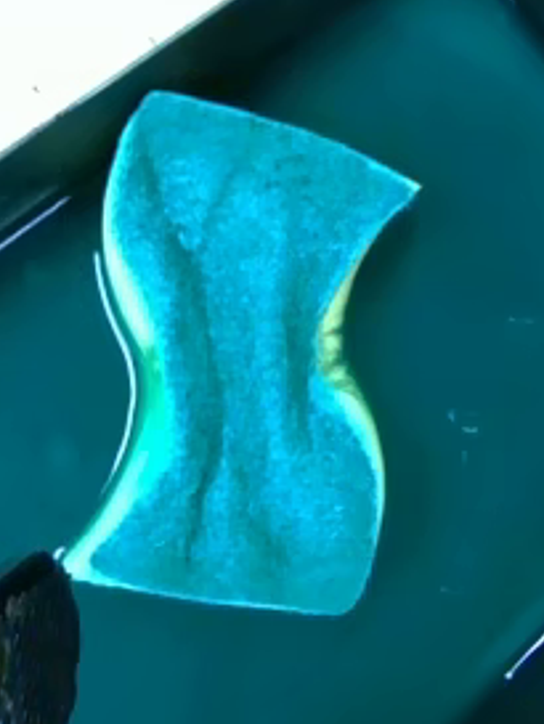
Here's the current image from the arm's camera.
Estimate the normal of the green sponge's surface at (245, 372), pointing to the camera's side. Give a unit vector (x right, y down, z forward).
(0.03, 0.03, -1.00)

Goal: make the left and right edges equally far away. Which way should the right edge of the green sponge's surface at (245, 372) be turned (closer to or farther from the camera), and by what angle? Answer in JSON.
{"turn": "none", "degrees": 0}

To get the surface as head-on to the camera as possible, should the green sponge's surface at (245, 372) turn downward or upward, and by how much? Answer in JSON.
{"turn": "up", "degrees": 2}

